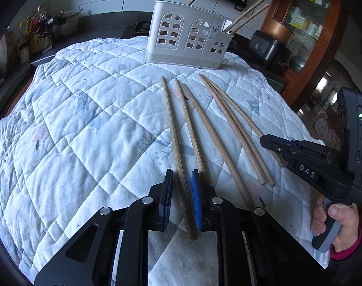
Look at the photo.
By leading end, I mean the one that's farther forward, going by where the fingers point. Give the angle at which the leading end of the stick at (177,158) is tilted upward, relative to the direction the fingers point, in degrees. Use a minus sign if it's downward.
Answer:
40
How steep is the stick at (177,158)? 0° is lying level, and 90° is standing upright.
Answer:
1°
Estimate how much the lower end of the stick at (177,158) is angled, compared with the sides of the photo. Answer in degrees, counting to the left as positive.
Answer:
-10
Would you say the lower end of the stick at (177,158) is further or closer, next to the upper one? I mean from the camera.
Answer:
closer
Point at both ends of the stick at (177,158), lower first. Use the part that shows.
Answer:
(194,240) and (163,76)
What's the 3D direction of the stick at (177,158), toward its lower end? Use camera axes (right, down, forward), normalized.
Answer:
(0.17, 0.82, -0.54)
